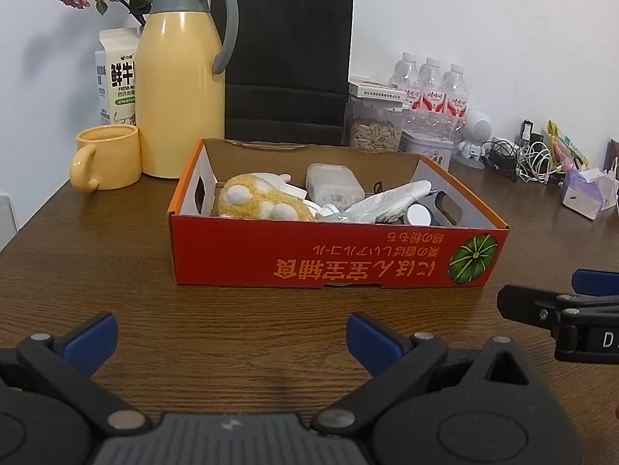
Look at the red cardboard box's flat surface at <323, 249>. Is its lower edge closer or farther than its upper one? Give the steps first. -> Normal (right, down, forward): [0.15, 0.54, -0.83]
Result: farther
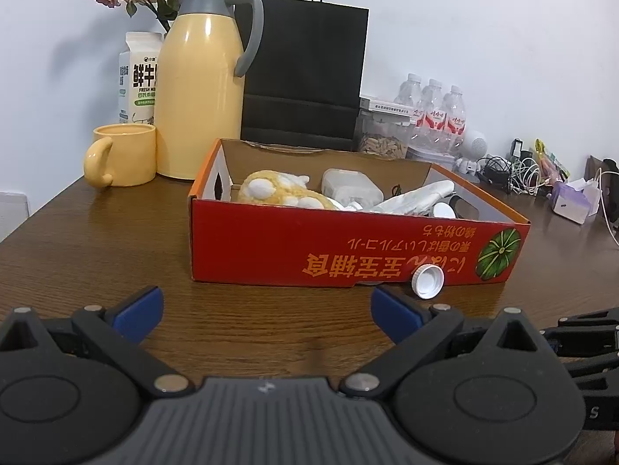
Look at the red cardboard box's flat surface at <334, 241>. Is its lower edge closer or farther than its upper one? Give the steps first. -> Normal (right, down, forward): [0.16, 0.50, -0.85]
Result: farther
